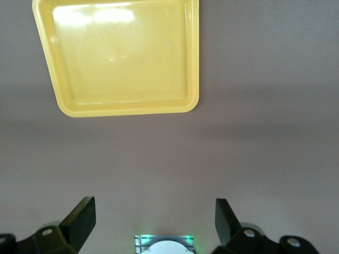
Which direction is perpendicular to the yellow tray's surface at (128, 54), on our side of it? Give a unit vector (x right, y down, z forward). [-0.01, 0.37, -0.93]
